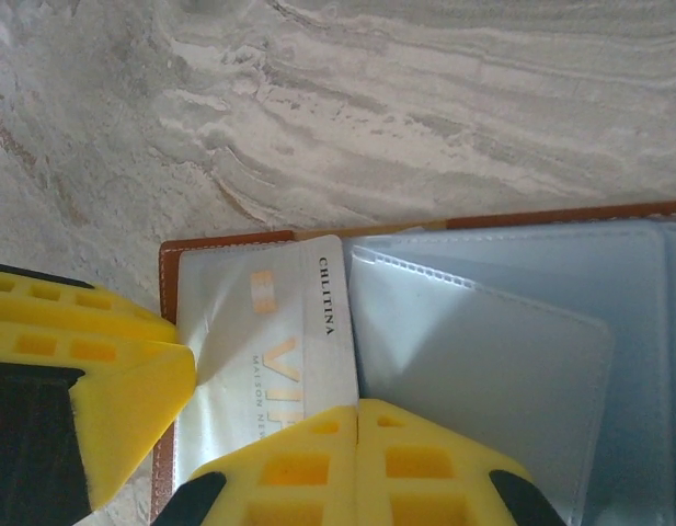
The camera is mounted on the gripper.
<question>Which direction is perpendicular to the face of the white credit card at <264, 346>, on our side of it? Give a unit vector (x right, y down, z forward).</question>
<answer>(-0.59, -0.04, -0.80)</answer>
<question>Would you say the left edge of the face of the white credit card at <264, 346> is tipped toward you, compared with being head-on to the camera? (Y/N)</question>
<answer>N</answer>
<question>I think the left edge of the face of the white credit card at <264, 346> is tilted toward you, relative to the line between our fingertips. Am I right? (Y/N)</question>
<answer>N</answer>
